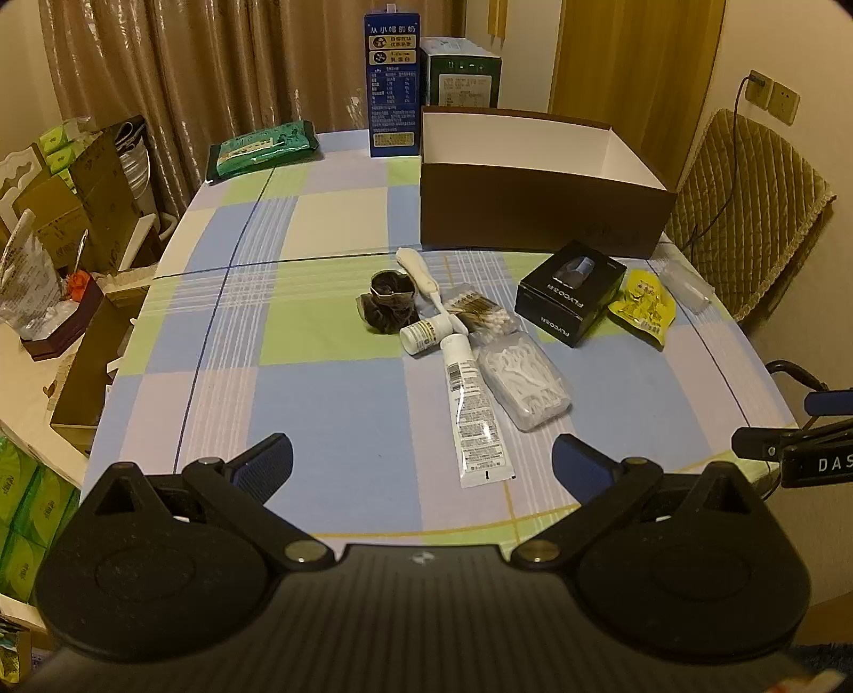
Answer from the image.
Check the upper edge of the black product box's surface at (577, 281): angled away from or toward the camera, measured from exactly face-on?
Away from the camera

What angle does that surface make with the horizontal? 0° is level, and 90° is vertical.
1°

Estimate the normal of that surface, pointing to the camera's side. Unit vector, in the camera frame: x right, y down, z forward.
x=0.01, y=-0.65, z=-0.76

